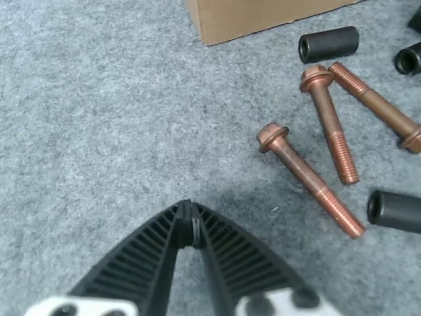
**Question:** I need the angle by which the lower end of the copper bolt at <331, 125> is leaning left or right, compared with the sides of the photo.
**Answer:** 18° right

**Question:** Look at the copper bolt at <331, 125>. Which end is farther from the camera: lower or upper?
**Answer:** upper

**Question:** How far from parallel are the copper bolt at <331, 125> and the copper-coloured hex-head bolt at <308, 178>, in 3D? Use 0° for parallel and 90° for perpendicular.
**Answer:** 27°

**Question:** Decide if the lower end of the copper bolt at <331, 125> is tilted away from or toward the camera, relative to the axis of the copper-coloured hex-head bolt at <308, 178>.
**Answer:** toward

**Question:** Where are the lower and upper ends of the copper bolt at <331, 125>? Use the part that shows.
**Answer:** <351, 184> and <311, 66>

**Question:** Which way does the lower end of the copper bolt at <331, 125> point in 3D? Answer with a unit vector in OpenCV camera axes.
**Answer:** (0.15, 0.92, -0.36)

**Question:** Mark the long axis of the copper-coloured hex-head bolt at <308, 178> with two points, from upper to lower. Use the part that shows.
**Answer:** <264, 127> and <359, 236>

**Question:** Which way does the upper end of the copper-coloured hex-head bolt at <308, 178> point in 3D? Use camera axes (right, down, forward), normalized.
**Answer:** (-0.58, -0.76, 0.30)

